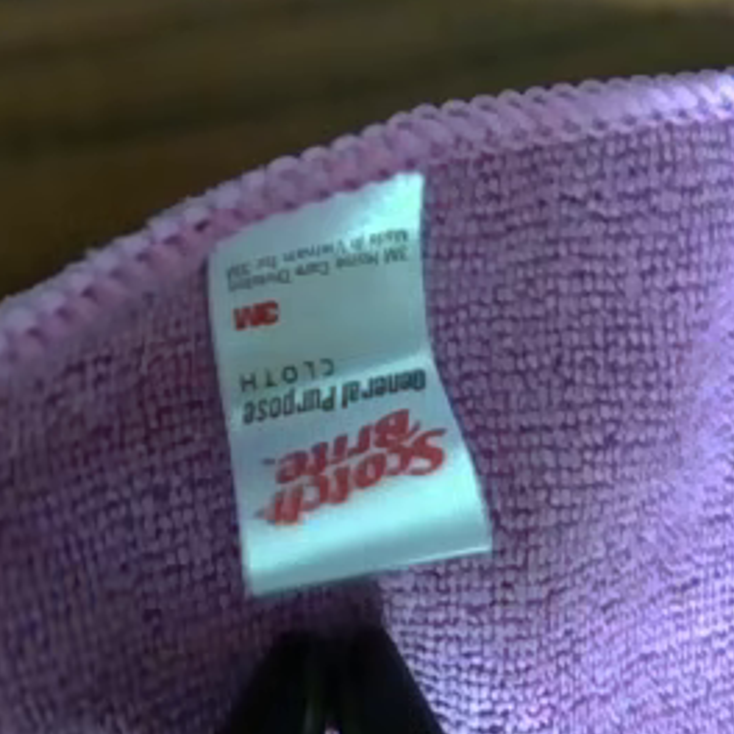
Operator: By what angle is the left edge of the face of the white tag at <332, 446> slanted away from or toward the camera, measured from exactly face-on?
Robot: 12° toward the camera.
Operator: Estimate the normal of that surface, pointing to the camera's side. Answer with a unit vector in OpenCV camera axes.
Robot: [0.25, 0.05, -0.97]
